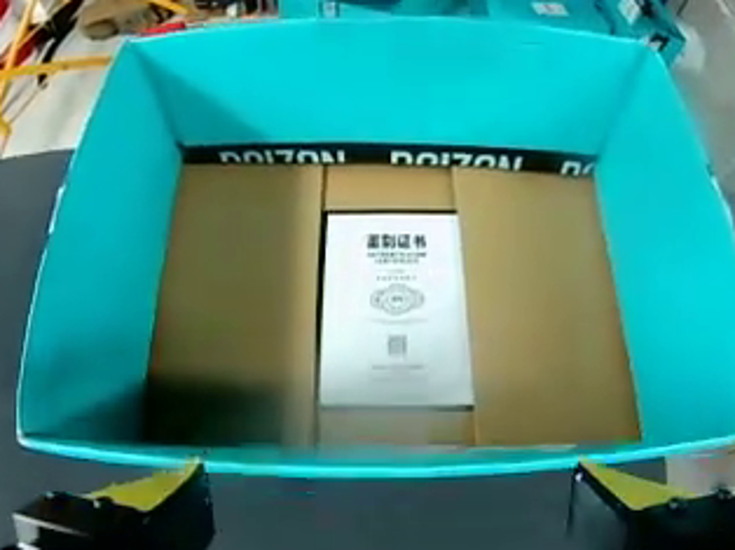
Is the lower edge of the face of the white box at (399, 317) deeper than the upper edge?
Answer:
No
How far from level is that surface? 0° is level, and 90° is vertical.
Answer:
0°
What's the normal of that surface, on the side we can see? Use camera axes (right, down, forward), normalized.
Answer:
[-0.03, -0.39, -0.92]
